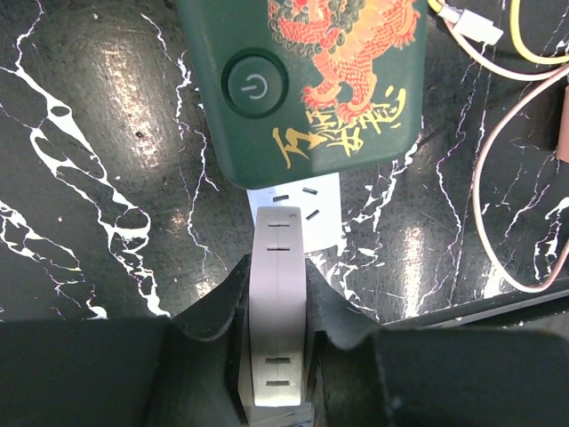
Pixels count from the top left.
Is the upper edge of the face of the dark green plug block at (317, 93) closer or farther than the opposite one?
closer
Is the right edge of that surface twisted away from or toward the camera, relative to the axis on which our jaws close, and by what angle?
away by 11 degrees
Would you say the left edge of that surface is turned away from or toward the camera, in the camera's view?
toward
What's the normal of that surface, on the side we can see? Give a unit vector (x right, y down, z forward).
x=0.18, y=0.50, z=-0.85
